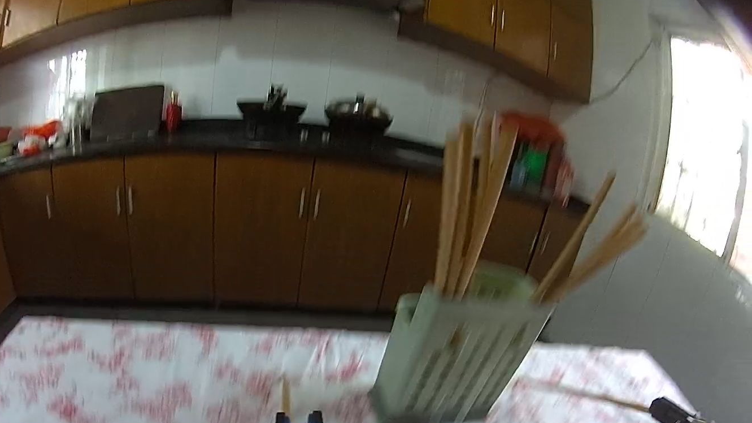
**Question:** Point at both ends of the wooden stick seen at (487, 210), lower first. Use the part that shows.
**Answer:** (457, 295) and (510, 125)

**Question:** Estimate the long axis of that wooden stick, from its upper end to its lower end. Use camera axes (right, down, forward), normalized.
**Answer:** (-0.02, 0.75, 0.67)

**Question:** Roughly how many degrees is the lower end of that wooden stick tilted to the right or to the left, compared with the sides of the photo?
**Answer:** 17° to the left

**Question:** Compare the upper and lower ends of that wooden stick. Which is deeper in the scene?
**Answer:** the lower end

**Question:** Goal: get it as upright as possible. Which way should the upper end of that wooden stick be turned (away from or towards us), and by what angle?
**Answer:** turn it 30° away from us

